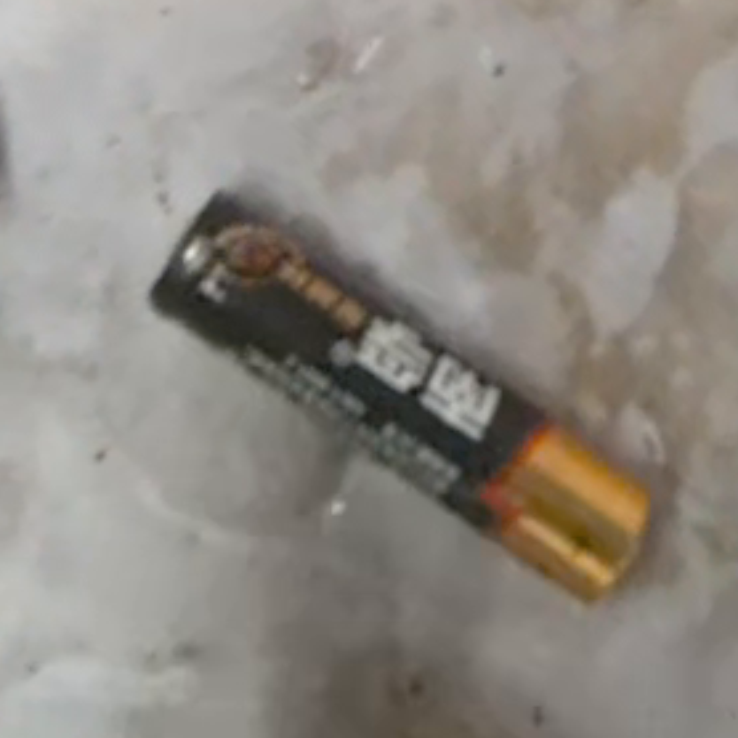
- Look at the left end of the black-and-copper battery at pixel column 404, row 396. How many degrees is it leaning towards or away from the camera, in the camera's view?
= 8 degrees towards
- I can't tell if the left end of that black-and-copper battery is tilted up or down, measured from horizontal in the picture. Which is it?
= up
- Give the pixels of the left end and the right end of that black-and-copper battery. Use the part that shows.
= column 184, row 236 and column 631, row 562
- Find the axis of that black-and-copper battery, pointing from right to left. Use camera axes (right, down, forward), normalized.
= [-0.83, -0.55, -0.11]
